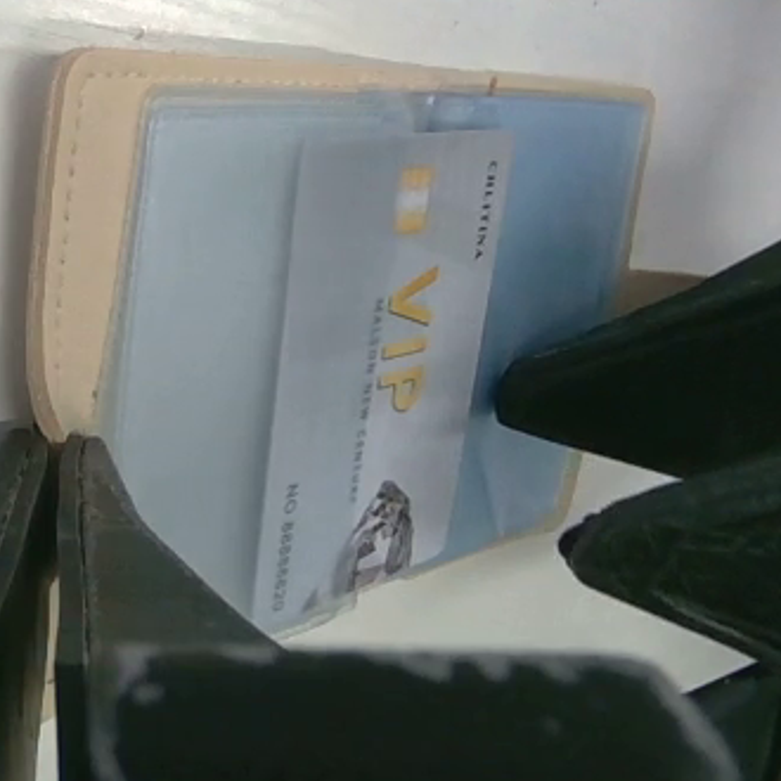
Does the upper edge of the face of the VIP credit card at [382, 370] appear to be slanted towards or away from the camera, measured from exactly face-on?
towards the camera
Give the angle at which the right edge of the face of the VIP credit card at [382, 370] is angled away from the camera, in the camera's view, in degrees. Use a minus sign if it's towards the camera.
52
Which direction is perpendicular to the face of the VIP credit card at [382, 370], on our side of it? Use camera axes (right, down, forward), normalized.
(0.76, 0.29, -0.58)
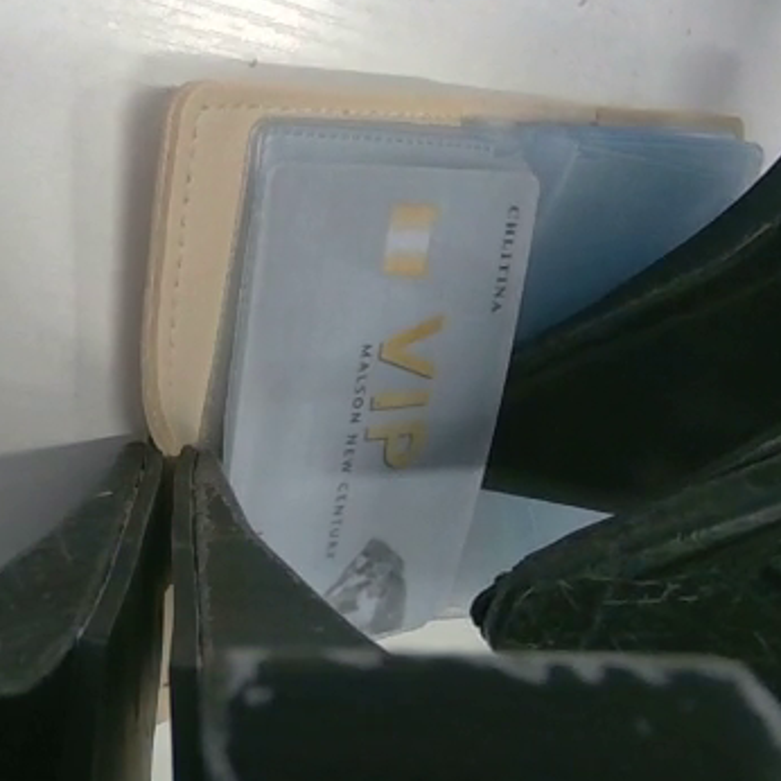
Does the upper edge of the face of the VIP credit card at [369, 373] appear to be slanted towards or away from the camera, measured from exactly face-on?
towards the camera
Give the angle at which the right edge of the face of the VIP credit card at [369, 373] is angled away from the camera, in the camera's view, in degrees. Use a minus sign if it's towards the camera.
38
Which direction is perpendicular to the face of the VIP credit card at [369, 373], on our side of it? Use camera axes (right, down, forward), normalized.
(0.59, 0.36, -0.72)
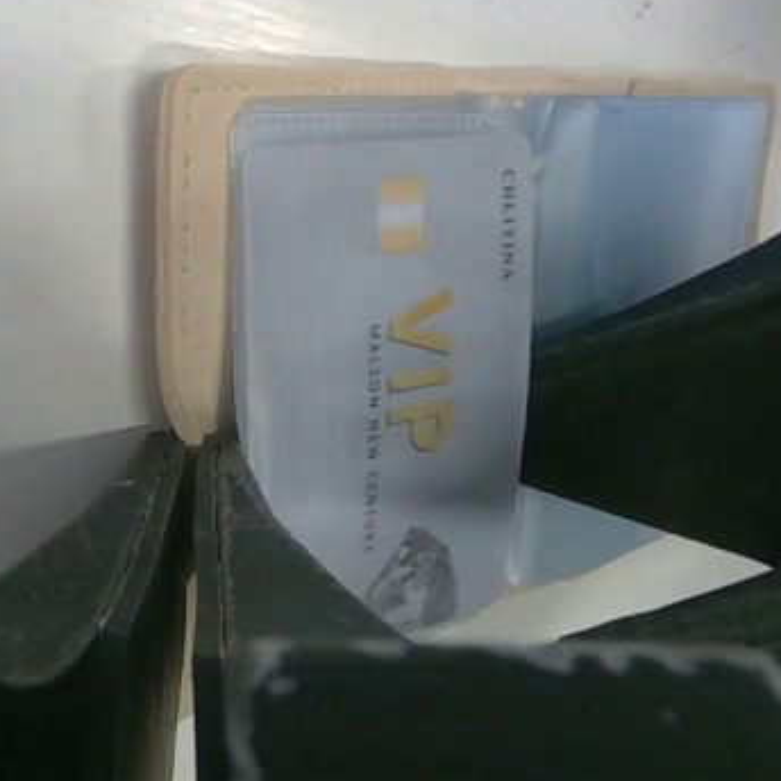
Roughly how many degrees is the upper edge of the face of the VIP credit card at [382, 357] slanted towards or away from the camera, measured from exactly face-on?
towards the camera by 16°
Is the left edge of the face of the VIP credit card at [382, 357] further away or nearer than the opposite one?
nearer
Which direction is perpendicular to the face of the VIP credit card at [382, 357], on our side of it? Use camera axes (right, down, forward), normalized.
(0.56, 0.25, -0.79)
